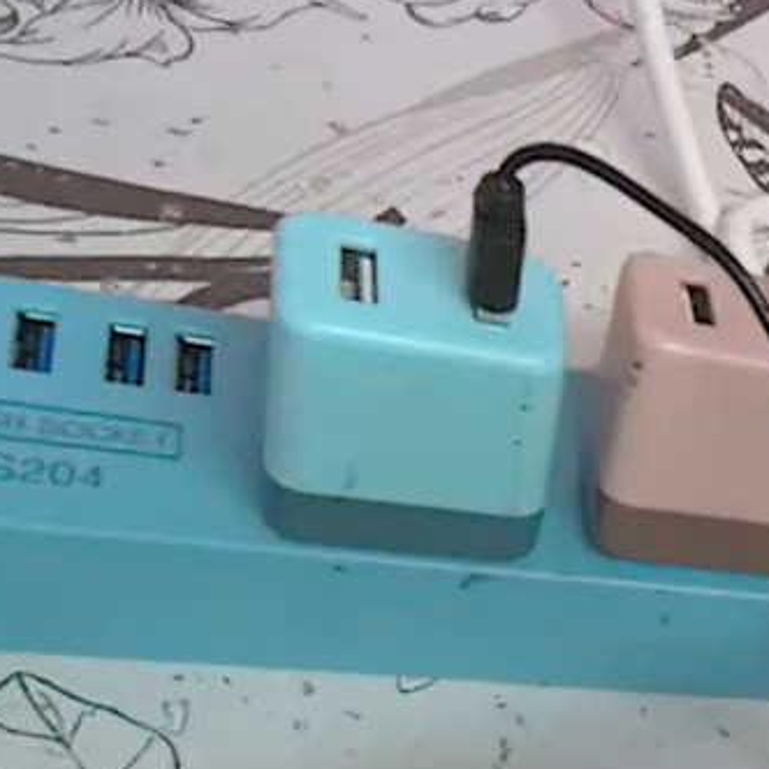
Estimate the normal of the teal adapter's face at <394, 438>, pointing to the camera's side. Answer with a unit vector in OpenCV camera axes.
[-0.01, 0.65, -0.76]

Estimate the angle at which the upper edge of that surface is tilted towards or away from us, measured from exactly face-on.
42 deg towards us

